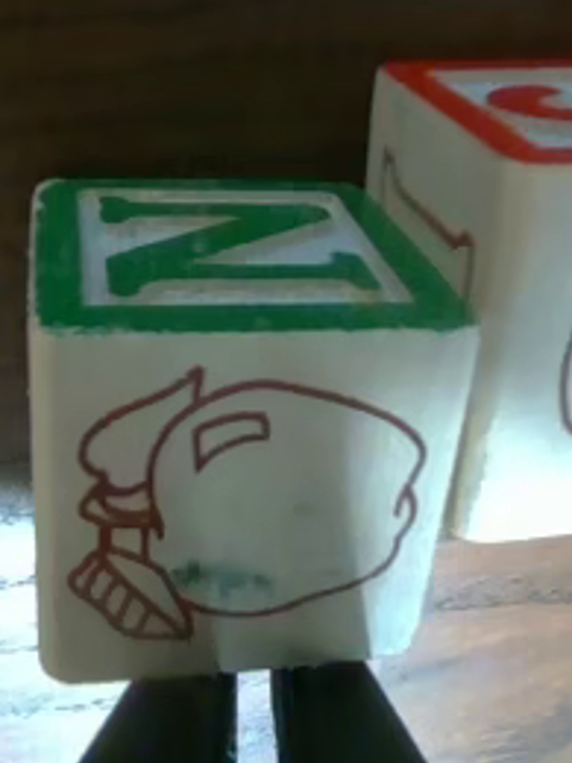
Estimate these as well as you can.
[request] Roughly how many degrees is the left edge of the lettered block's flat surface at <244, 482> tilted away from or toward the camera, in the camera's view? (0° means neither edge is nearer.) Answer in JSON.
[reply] {"direction": "toward", "degrees": 7}
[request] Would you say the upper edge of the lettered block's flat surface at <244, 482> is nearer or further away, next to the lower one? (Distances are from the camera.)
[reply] Nearer.
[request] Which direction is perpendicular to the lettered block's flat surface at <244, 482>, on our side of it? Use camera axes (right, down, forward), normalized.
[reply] (0.14, 0.51, -0.85)
